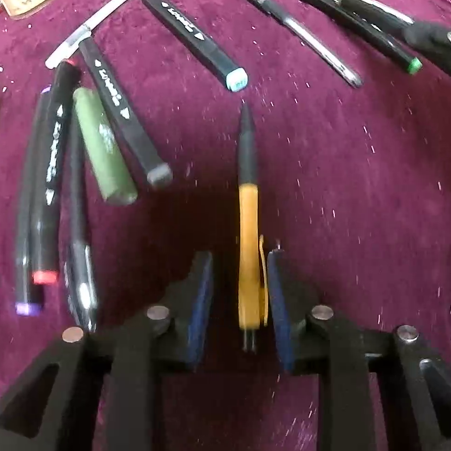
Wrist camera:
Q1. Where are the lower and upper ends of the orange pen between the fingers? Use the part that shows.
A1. (x=252, y=351) and (x=244, y=103)

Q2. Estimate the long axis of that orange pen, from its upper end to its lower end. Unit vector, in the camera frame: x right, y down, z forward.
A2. [0.00, 0.96, -0.27]

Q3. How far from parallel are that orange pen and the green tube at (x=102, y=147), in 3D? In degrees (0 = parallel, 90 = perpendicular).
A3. 28 degrees

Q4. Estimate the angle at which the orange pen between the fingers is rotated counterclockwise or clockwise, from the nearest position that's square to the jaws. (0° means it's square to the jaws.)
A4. counterclockwise by 2 degrees

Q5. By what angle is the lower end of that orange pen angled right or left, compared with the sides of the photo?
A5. right by 2 degrees

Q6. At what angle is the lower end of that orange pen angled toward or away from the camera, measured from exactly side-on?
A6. toward by 18 degrees

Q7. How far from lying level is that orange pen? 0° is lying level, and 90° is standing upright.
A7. 2 degrees

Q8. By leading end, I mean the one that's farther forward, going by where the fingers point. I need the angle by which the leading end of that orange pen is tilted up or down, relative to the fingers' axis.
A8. up by 51 degrees

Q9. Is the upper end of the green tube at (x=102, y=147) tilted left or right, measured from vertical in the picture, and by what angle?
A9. left by 18 degrees

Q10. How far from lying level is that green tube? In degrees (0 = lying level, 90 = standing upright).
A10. 0 degrees

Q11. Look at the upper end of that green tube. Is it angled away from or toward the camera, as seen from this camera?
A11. away

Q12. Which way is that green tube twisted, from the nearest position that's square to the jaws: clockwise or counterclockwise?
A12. counterclockwise

